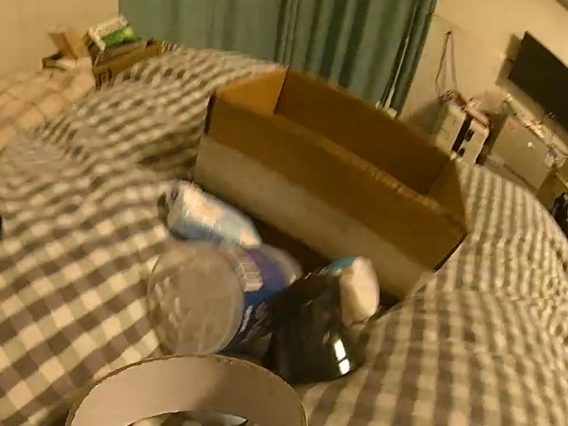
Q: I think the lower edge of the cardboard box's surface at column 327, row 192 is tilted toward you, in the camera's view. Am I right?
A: Nope.
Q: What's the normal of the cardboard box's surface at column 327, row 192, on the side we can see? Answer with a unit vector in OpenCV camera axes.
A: x=-0.32, y=0.43, z=-0.84
